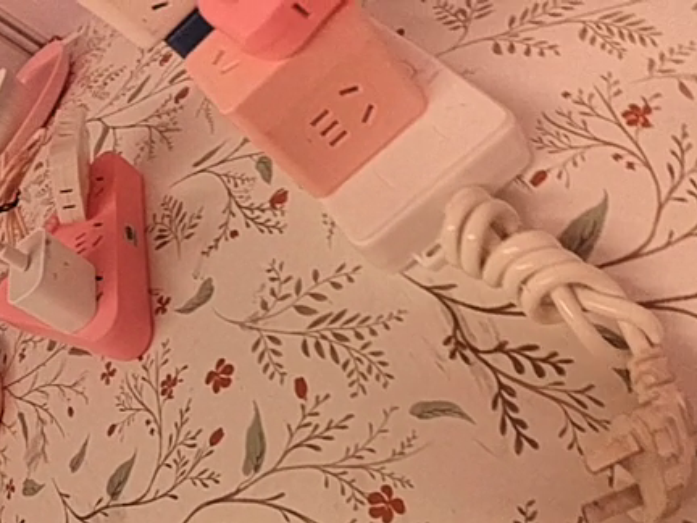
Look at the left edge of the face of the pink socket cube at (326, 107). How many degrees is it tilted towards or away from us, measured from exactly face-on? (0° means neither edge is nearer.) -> 28 deg towards
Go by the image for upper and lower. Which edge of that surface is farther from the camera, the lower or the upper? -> Lower
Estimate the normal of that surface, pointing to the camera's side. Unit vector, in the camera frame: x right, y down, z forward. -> x=0.45, y=0.62, z=-0.64
